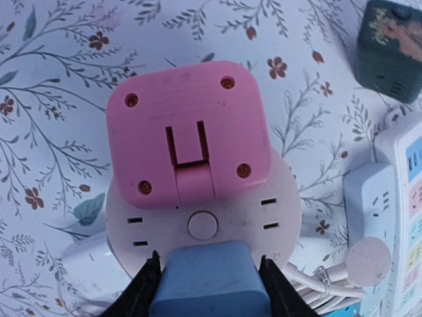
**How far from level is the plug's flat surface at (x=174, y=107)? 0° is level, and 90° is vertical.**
9 degrees.

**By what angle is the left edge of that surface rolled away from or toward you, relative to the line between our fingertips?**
2 degrees toward me.

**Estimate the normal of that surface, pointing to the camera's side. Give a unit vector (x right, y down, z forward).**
[0.03, 0.03, -1.00]

